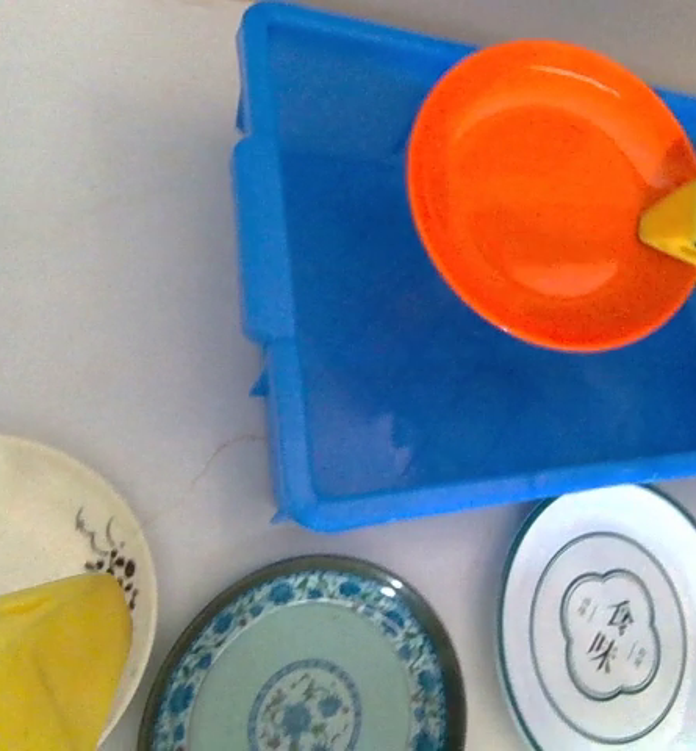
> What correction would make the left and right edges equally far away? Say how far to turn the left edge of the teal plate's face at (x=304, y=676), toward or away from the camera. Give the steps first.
Normal (right, down, forward): (0.30, -0.26, -0.92)
Result: Turn it away from the camera by 14°.
